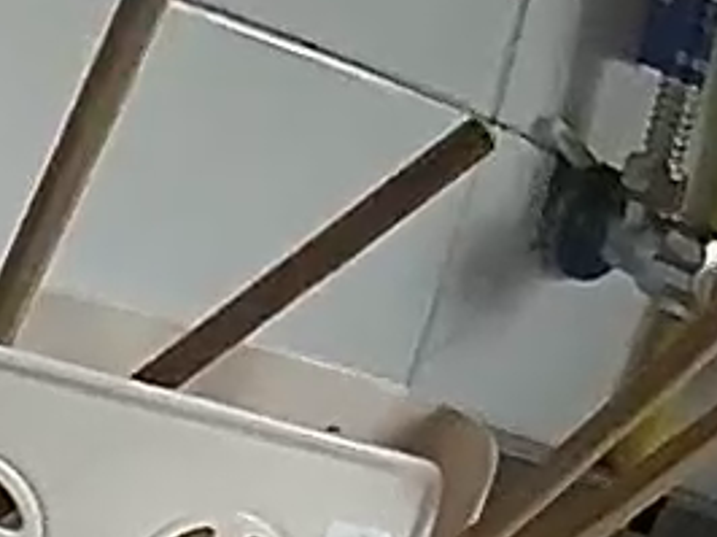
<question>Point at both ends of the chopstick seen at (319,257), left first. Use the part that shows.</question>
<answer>(144,389) and (491,127)</answer>
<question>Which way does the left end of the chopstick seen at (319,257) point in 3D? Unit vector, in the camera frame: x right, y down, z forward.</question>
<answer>x=-0.80, y=0.59, z=0.10</answer>
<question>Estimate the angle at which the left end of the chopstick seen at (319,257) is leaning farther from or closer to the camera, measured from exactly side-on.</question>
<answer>7° farther.</answer>
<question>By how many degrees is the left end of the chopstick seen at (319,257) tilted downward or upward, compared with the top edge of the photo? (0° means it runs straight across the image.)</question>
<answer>37° down.</answer>
